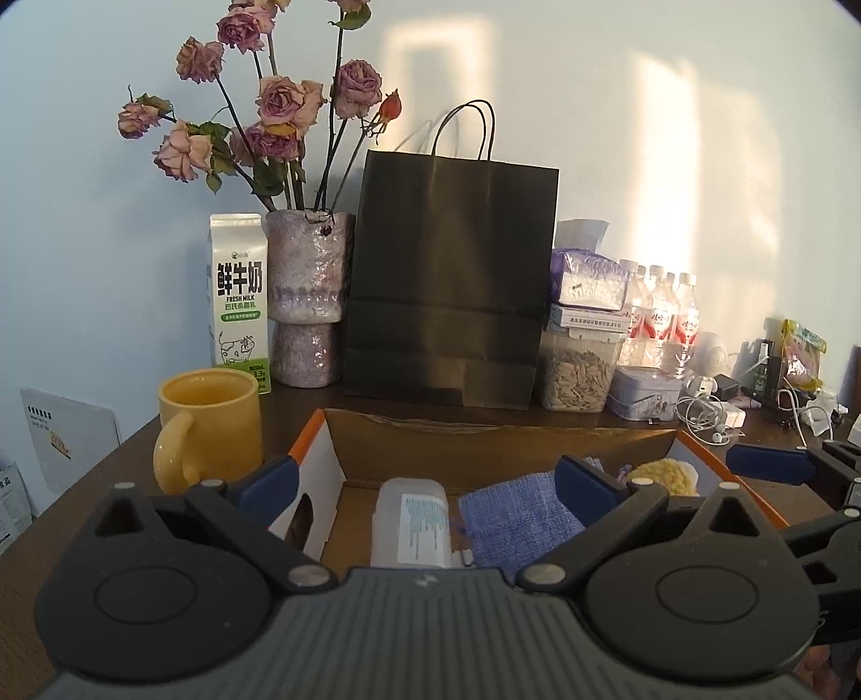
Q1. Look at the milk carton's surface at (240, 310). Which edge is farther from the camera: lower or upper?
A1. the lower edge

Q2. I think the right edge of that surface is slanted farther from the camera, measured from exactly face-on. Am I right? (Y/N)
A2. Y

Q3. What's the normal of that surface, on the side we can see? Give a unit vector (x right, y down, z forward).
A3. [0.62, 0.24, -0.75]

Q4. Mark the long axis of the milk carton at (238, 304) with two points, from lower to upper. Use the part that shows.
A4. (245, 396) and (237, 212)

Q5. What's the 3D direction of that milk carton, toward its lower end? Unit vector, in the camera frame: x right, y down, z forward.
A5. [-0.04, 0.97, 0.25]

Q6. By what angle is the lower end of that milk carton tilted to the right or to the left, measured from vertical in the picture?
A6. 2 degrees to the right

